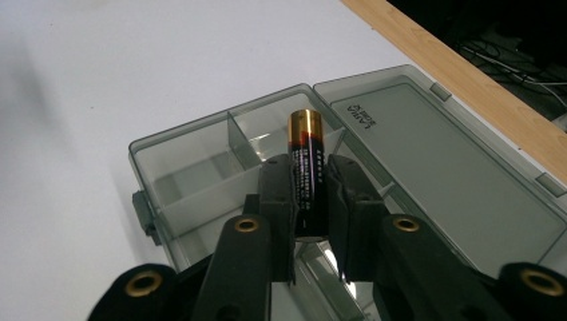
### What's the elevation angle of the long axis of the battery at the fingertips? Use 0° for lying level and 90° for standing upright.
18 deg

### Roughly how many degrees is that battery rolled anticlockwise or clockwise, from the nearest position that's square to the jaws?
4 deg anticlockwise

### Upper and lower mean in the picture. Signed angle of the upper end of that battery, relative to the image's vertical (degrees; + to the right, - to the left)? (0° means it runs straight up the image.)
-5

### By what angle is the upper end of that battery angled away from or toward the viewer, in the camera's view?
13 deg away

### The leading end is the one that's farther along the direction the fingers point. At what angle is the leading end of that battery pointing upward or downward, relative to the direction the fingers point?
57 deg up

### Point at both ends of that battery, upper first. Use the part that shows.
303,109 and 314,241

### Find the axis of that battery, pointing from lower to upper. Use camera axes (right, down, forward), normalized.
[-0.06, -0.96, 0.26]

